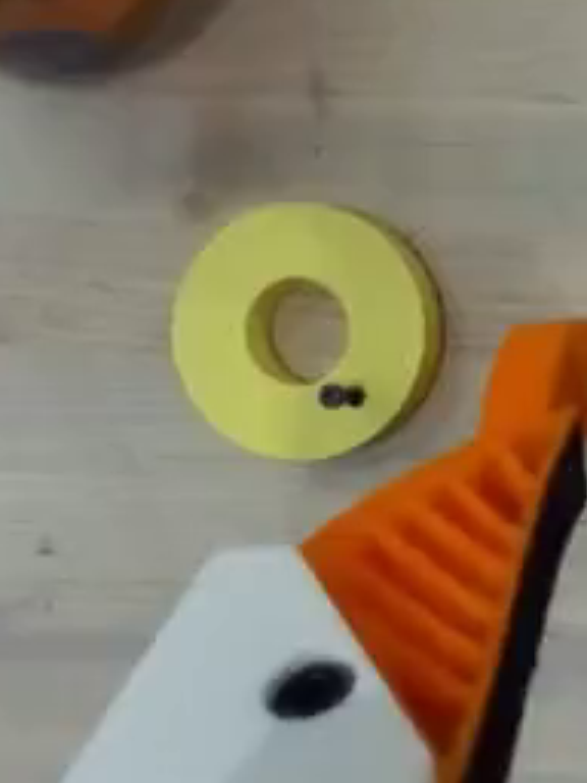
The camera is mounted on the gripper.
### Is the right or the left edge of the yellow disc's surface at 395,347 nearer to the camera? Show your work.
Normal (right, down, forward): x=-0.47, y=0.05, z=-0.88
Result: right

